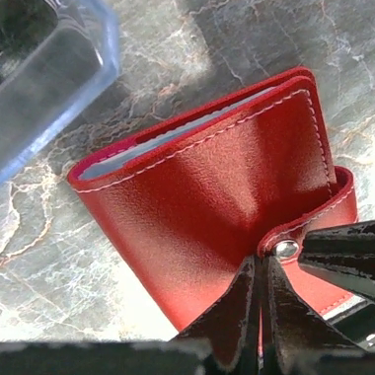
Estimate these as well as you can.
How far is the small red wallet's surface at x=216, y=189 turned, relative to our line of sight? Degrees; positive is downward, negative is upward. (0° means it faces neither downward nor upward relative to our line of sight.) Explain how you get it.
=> Normal (right, down, forward): (0.19, 0.43, -0.88)
Result: 27
